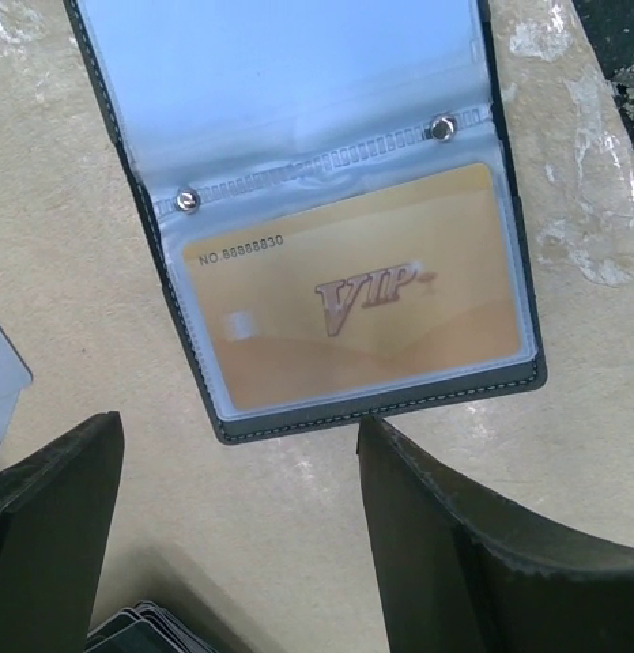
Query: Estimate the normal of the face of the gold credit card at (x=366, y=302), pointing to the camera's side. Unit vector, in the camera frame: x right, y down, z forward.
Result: (-0.07, 0.33, -0.94)
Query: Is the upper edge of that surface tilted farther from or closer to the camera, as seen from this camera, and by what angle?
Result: Closer by 17 degrees
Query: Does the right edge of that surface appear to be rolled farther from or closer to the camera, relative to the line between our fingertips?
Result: Closer
